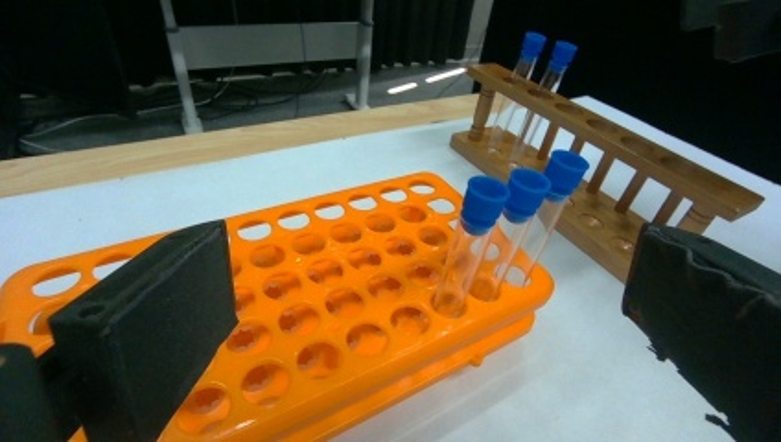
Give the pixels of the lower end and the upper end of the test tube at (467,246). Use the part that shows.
(443,315) and (491,177)

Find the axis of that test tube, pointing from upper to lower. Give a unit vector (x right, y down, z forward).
(-0.12, 0.75, 0.66)

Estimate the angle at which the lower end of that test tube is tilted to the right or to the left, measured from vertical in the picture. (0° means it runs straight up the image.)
To the left by 19 degrees.

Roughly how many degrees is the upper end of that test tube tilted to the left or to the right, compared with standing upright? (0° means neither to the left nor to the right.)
To the right by 1 degree.

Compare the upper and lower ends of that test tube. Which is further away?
The lower end.

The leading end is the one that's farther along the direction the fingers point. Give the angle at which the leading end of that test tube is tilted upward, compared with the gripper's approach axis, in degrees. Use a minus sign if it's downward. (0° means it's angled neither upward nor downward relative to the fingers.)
-66

